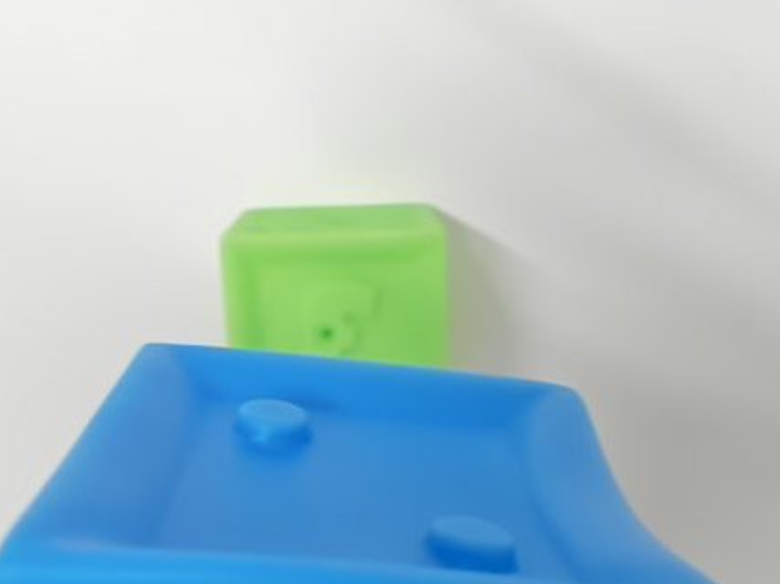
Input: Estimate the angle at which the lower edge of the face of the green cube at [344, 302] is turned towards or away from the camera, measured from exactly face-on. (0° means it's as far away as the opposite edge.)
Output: away by 13°
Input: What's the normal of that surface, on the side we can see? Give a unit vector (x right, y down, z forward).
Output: [0.05, 0.21, -0.98]
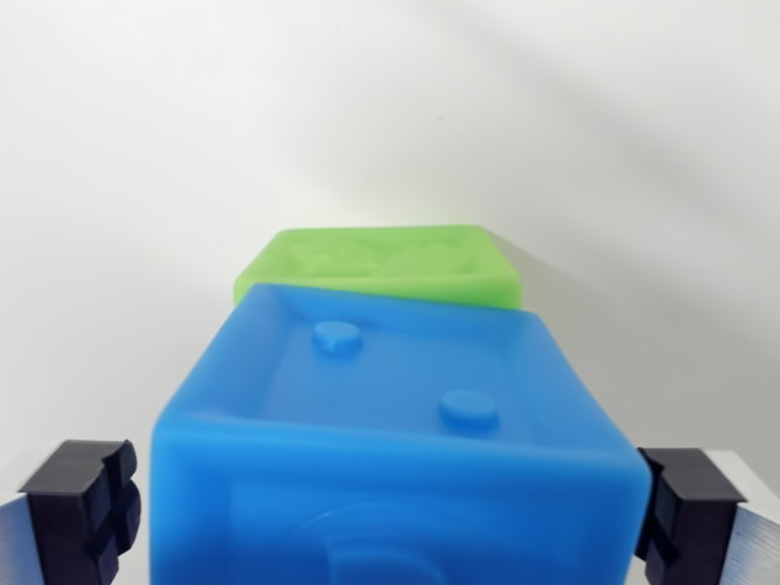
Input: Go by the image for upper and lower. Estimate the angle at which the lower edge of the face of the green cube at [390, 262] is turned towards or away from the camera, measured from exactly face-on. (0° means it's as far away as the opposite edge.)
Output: towards by 74°
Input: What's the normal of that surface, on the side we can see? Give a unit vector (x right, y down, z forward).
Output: [-0.01, -0.95, -0.32]
